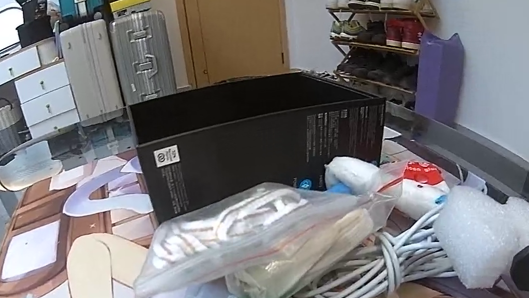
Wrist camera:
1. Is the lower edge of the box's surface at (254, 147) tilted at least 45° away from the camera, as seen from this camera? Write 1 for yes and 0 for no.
0
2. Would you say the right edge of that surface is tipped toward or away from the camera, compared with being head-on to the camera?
away from the camera
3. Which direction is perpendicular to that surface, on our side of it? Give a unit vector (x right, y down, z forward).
x=0.44, y=0.32, z=-0.84
